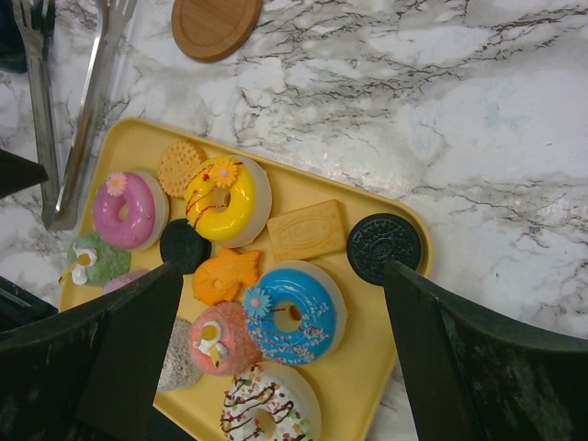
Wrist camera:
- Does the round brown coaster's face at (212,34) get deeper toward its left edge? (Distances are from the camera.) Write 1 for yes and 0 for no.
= 1
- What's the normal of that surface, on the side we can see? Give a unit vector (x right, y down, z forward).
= x=-0.42, y=-0.05, z=-0.91
